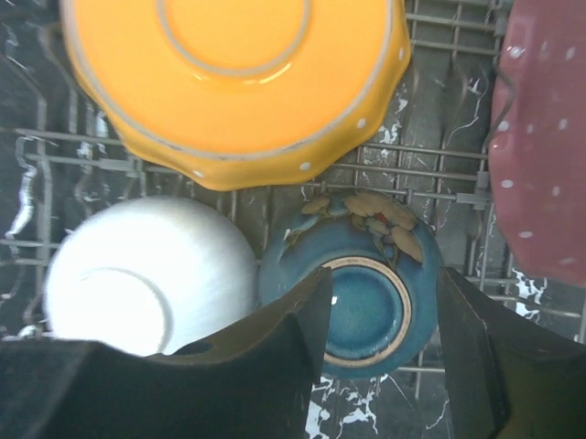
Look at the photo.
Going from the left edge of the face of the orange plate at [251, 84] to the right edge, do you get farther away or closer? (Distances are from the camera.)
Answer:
closer
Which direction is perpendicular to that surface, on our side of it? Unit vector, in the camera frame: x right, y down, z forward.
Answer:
[-0.14, -0.02, -0.99]
